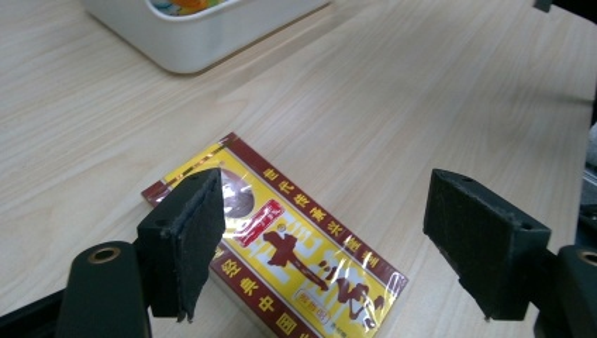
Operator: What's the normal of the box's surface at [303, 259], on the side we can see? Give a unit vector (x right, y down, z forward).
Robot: x=0.16, y=-0.56, z=-0.81
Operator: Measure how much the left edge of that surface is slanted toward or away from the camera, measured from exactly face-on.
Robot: Toward by 11 deg.
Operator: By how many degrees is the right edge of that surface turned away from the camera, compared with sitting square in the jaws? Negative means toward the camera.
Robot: 9
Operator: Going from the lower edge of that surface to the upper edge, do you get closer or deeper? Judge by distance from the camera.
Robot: Deeper.
